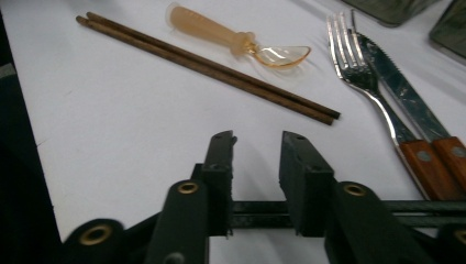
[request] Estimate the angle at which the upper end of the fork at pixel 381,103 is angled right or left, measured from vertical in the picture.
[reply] Left by 34°.
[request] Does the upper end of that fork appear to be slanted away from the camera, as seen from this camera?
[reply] Yes.
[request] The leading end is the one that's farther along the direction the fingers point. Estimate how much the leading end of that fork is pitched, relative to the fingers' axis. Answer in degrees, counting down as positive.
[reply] -36
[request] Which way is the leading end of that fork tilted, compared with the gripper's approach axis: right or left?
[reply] Left.
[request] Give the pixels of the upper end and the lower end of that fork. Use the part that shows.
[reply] 324,19 and 447,202
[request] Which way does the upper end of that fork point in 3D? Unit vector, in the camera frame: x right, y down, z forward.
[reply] (-0.13, -0.80, 0.58)
